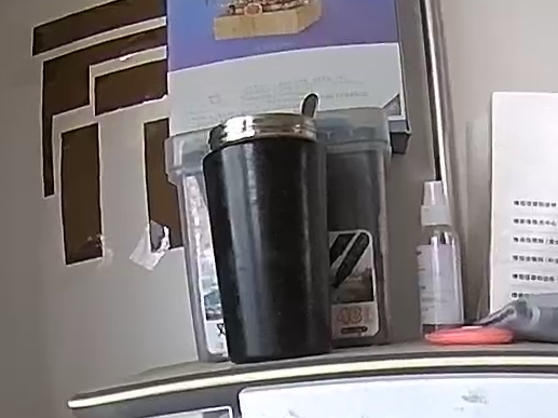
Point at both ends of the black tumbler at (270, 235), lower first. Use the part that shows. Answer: (280, 359) and (263, 113)
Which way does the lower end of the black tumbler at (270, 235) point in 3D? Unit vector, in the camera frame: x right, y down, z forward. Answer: x=0.08, y=0.99, z=-0.14
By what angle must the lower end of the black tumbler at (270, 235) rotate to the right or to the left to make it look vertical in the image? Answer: Turn it 4° left
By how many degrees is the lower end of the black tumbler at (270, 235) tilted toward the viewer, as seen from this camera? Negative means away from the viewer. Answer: 6
